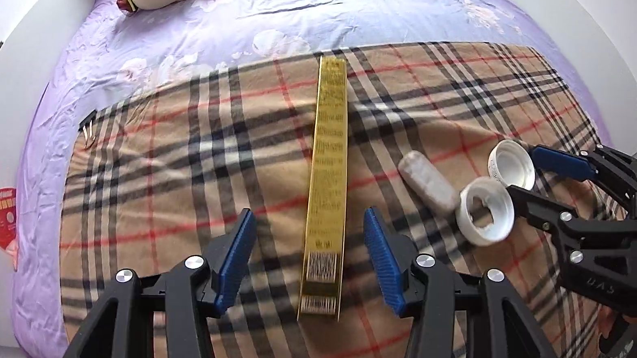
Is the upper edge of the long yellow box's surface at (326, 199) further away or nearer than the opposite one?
further away
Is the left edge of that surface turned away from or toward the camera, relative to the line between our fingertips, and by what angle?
toward by 1°
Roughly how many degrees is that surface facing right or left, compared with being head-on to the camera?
right by 5°
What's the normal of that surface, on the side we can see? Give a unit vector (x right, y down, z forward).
[0.06, -0.38, -0.92]
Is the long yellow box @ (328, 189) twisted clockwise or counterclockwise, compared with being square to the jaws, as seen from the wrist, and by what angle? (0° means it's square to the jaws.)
clockwise by 6°
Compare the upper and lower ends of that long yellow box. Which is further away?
upper
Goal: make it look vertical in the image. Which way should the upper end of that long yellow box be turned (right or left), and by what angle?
turn it left by 3°
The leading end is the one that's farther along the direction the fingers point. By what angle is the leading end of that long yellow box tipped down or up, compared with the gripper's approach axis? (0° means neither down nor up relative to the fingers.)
up by 46°
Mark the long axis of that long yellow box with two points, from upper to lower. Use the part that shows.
(332, 56) and (319, 320)
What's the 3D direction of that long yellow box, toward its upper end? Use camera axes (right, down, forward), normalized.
[0.06, -0.92, 0.38]
